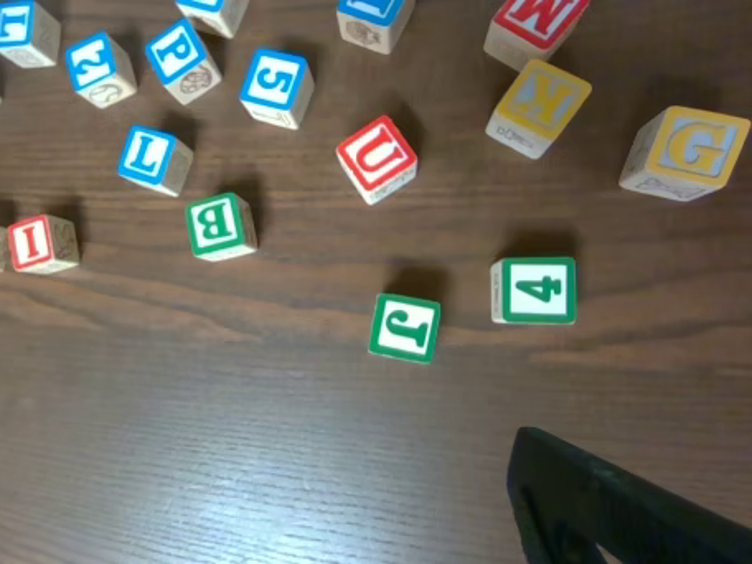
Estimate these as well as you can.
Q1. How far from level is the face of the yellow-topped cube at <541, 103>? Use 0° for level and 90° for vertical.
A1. 1 degree

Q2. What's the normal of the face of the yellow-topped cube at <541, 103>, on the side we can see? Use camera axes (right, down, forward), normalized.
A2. (-0.05, -0.05, -1.00)

